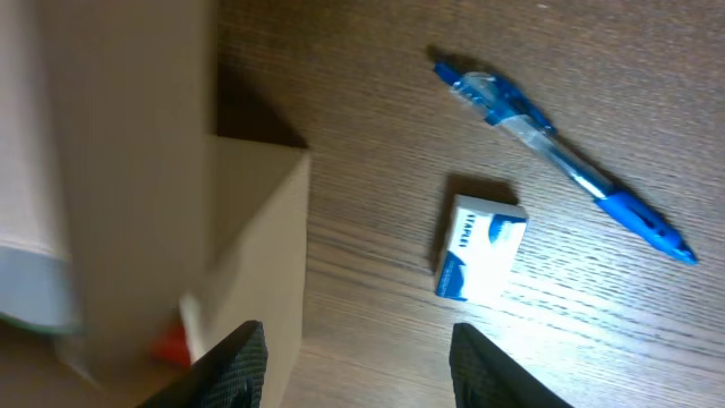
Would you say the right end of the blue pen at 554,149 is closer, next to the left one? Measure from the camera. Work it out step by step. Ends: right 693,264; left 441,56
Axis, left to right (right, down, forward): x=0.80, y=0.59, z=0.12
Result: no
